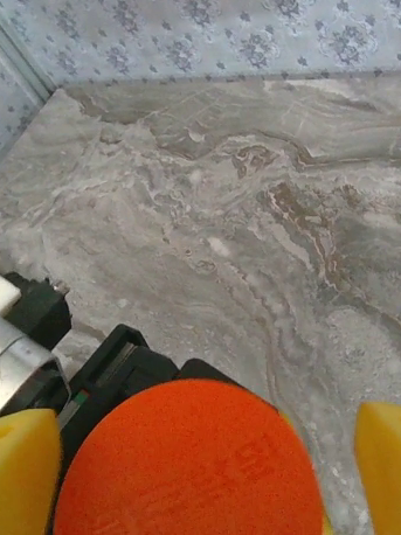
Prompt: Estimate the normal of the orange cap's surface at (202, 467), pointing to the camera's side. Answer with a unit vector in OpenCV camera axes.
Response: (-0.06, -0.60, -0.80)

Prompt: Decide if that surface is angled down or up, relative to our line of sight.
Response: up

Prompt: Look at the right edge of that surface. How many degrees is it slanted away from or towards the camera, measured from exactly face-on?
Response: towards by 4°

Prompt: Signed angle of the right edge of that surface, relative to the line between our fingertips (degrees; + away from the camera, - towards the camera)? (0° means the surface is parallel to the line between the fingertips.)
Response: -3

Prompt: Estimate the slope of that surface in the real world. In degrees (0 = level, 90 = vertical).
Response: 18°

